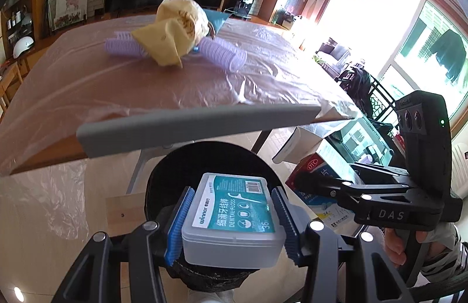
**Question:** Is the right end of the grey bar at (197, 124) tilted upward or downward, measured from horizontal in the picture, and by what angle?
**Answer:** Up by 8 degrees

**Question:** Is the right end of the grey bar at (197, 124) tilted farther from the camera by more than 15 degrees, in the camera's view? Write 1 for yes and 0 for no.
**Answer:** 1

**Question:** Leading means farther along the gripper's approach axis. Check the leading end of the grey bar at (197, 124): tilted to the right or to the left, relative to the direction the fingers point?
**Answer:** Right

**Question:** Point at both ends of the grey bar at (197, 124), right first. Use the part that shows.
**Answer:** (320, 112) and (77, 145)

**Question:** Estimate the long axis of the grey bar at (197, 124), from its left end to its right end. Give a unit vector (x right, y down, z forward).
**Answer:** [0.88, -0.18, 0.44]

